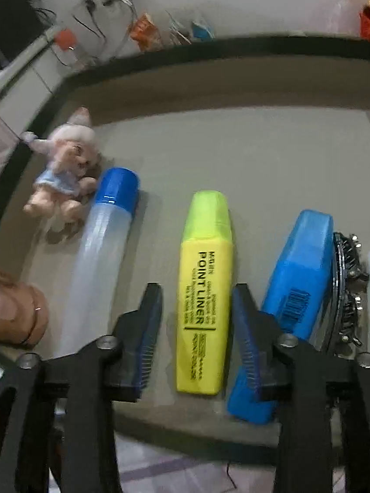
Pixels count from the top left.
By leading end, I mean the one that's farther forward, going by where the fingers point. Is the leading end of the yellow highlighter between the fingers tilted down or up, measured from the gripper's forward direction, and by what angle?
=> Up by 55 degrees.
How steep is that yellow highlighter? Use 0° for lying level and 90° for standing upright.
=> 6 degrees.
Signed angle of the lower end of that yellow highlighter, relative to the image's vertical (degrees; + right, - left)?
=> -4
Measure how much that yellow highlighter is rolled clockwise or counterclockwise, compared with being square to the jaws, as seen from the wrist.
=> Clockwise by 5 degrees.
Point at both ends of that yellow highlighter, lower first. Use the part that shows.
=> (197, 394) and (211, 190)
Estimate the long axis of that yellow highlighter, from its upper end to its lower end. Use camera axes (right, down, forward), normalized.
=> [-0.09, 0.96, -0.27]
